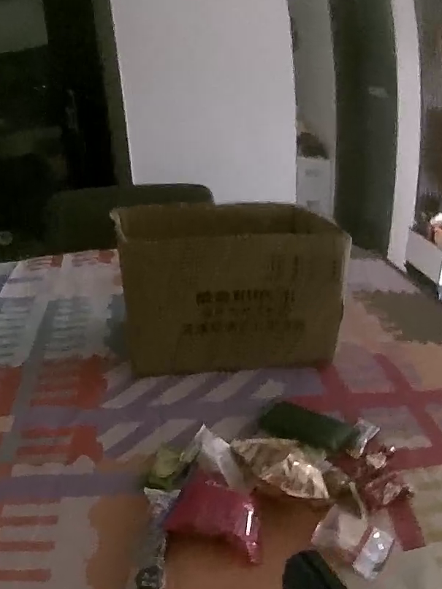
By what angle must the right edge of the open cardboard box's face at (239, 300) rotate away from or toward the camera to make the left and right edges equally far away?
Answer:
turn it 16 degrees toward the camera
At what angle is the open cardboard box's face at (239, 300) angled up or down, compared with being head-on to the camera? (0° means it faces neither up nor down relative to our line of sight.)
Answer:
27 degrees down
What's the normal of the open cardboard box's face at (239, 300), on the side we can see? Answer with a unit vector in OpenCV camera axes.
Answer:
(0.21, 0.42, -0.88)
